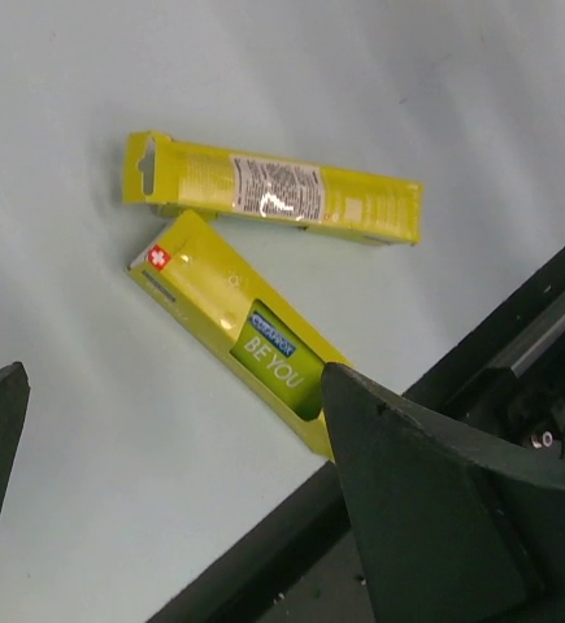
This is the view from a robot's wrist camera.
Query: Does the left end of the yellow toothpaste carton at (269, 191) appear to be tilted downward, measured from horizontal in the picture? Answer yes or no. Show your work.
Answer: Ends: left (124, 165); right (424, 219)
Result: no
